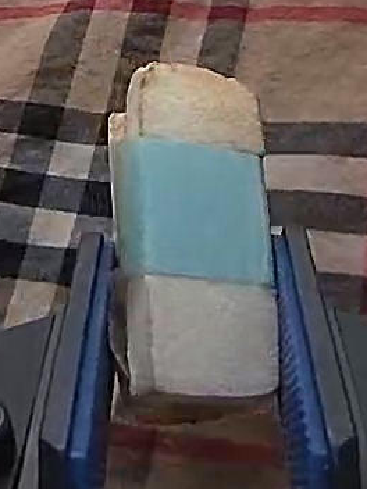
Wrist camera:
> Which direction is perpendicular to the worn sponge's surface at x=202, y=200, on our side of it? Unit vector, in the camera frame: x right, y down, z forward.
(0.20, -0.36, -0.91)
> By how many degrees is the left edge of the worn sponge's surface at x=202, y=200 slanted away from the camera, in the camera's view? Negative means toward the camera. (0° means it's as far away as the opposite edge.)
-14
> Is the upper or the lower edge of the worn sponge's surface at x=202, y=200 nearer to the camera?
Lower
